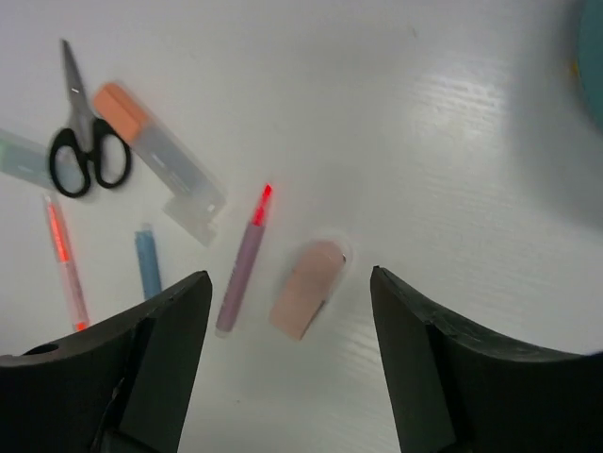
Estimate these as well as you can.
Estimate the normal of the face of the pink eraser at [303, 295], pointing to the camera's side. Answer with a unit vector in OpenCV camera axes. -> x=-0.42, y=0.15, z=-0.90
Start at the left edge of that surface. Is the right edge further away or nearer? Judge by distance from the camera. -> Nearer.
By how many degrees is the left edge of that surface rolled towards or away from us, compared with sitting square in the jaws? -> Away by 24°.
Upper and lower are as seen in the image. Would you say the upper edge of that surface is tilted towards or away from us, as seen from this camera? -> Towards.
